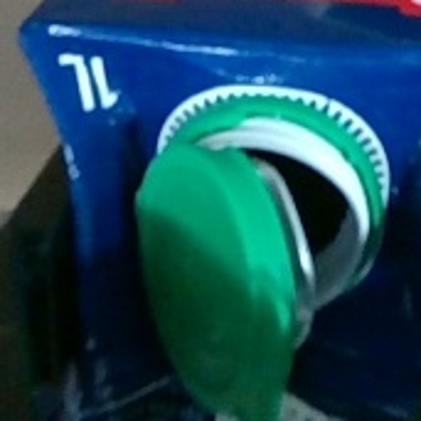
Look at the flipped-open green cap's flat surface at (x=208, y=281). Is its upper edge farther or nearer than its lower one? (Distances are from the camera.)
nearer

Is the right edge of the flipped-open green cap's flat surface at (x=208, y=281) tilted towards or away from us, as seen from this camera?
towards us

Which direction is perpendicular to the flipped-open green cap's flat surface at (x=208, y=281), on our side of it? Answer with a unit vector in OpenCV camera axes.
(-0.67, 0.42, -0.62)

